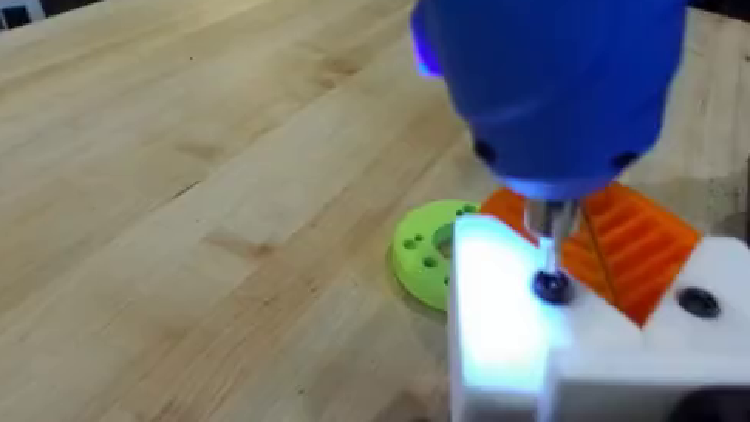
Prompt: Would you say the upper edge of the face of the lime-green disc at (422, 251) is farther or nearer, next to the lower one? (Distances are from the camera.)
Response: farther

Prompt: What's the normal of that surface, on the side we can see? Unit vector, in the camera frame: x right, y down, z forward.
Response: x=0.04, y=-0.72, z=-0.69

